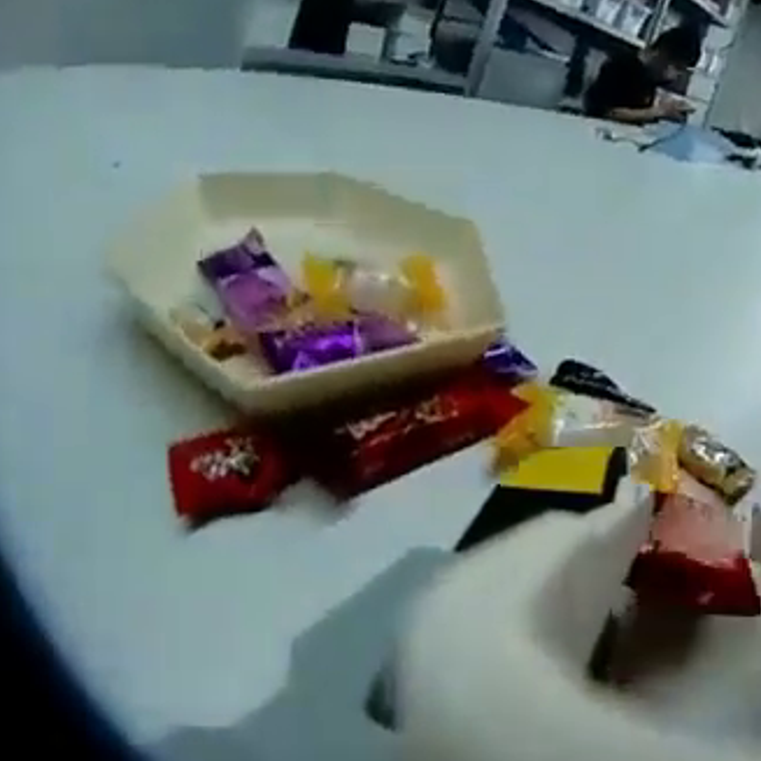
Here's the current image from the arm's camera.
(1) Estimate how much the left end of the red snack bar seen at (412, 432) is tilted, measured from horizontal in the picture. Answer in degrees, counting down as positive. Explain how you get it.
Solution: Ends: left (310, 473); right (516, 386)
Result: 23
